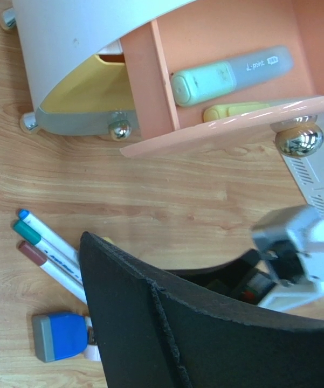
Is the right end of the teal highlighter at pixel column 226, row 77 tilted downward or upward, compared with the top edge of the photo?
Up
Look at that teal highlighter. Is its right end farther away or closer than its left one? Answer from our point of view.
Farther away
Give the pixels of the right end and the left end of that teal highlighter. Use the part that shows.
column 291, row 57 and column 172, row 93
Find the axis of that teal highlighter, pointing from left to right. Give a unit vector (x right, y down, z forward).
x=0.61, y=-0.31, z=0.73
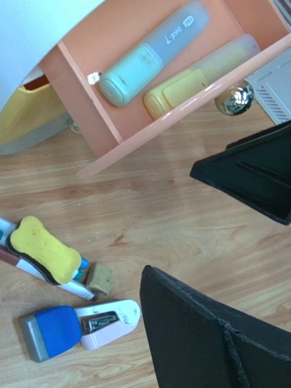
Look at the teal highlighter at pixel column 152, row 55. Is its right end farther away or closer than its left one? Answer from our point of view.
Farther away
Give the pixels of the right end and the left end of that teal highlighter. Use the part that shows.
column 205, row 8 and column 106, row 97
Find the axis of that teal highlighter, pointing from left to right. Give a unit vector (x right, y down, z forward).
x=0.49, y=-0.60, z=0.63
